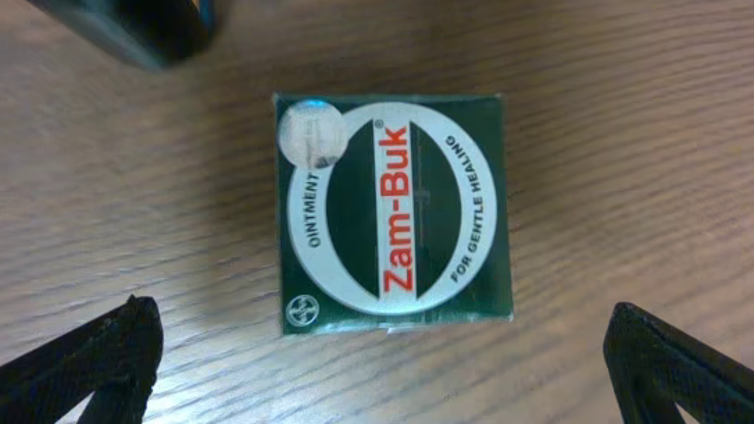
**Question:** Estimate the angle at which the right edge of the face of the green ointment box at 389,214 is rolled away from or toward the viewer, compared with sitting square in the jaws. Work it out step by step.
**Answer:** Normal (right, down, forward): (0.11, 0.03, -0.99)
Line between the fingertips: (1.00, 0.01, -0.02)
Result: Away from the viewer by 7 degrees.

